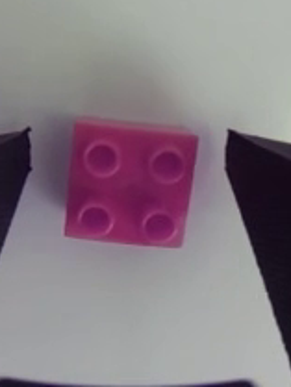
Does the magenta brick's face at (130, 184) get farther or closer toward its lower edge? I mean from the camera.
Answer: Farther.
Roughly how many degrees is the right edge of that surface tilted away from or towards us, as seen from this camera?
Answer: 0°.
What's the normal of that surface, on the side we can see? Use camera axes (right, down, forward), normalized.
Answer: x=0.04, y=0.27, z=-0.96
